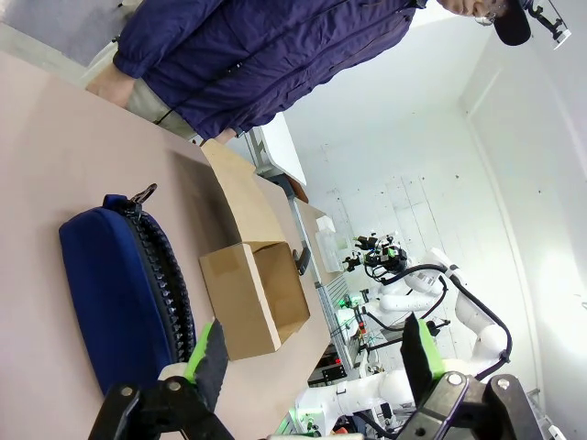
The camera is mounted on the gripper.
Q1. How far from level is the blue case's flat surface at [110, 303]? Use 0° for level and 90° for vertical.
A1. 76°

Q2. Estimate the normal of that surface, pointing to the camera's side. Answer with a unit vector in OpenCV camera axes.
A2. (-0.02, -0.07, -1.00)

